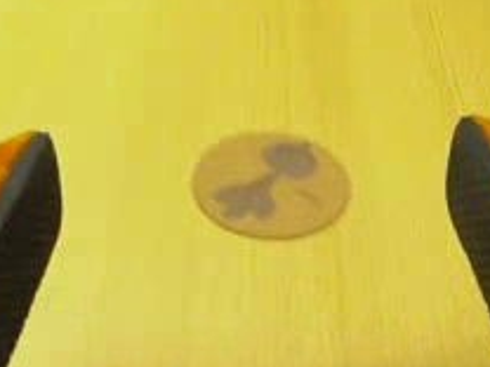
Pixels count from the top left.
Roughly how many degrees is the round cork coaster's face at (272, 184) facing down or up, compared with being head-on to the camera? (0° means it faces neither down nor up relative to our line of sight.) 37 deg up
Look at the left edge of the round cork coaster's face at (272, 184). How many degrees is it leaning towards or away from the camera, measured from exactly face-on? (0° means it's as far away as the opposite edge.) 8 deg towards
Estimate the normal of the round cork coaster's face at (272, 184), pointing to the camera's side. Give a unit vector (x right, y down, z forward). [0.09, -0.59, -0.80]
